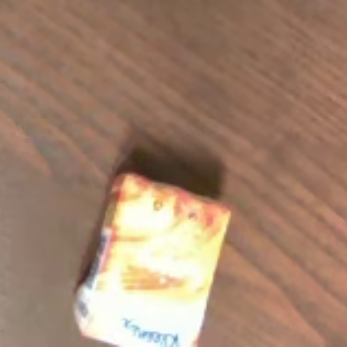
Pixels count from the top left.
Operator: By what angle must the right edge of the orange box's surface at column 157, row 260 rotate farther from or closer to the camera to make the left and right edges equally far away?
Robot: Turn it closer to the camera by 14°.
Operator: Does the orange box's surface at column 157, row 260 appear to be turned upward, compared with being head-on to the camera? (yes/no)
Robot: No.
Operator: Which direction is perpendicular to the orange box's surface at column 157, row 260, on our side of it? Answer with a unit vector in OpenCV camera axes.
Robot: [0.25, 0.10, -0.96]
